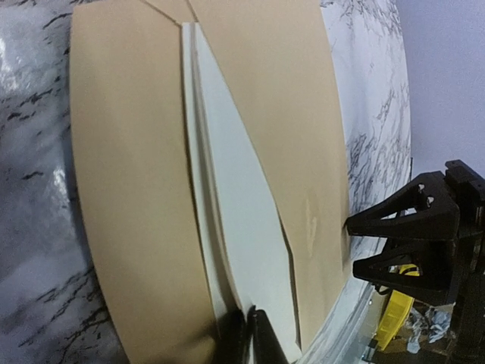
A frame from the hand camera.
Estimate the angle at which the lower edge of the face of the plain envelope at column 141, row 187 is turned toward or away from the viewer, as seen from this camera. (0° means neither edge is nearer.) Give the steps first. Normal (right, down, forward): (0.71, 0.11, -0.69)
Result: 8 deg away from the viewer.
